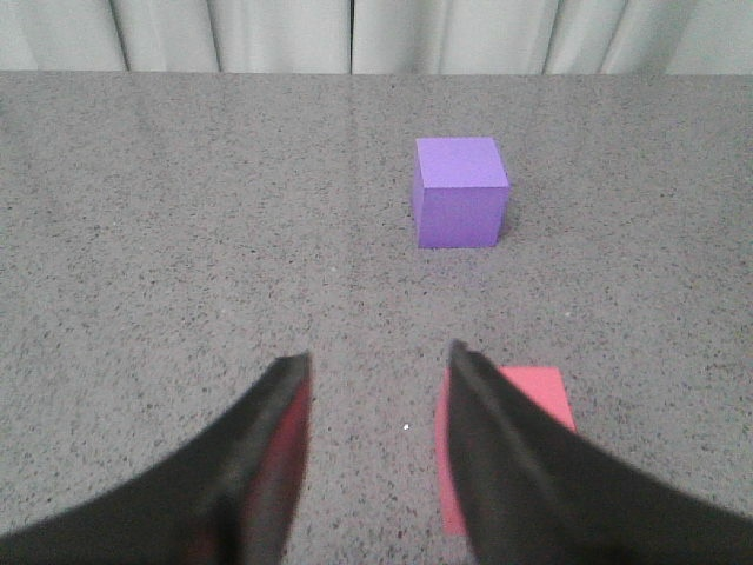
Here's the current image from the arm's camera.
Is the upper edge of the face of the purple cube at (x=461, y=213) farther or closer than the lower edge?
Closer

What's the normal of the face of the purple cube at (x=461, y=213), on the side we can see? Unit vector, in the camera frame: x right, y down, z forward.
[0.02, 0.74, -0.68]

